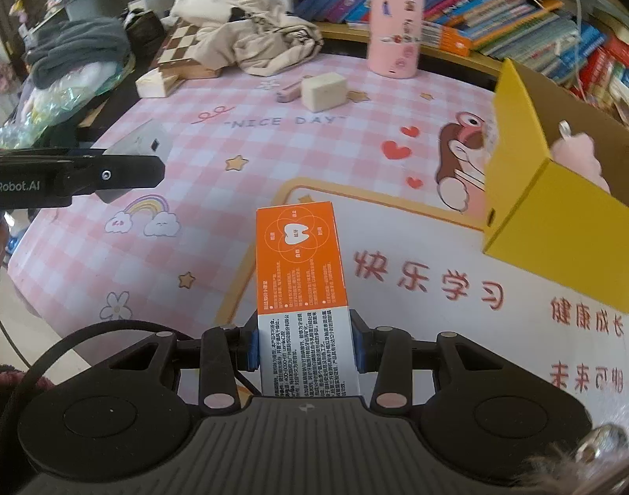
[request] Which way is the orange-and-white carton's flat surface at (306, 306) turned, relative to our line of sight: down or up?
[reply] Up
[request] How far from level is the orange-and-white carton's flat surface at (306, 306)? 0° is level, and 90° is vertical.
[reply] 4°
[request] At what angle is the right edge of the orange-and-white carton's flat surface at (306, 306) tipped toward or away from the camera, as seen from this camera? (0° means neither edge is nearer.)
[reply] Toward the camera by 3°
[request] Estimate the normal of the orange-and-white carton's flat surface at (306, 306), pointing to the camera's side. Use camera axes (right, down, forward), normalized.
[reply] [-0.02, -0.45, -0.89]
